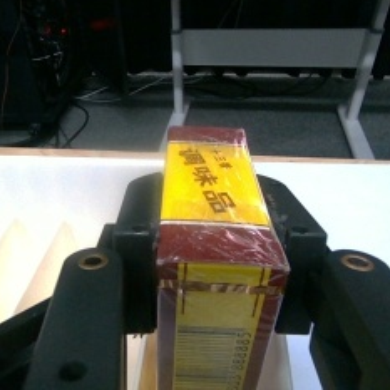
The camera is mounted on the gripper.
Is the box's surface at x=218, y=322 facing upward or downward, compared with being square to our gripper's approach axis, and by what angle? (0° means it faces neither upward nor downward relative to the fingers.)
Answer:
Down by 14°.
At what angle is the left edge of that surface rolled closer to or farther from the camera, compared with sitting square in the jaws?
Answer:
Farther by 2°.
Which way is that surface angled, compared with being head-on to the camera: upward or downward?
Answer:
Down.
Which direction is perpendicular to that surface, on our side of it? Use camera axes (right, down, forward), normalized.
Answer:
(0.03, 0.54, -0.84)
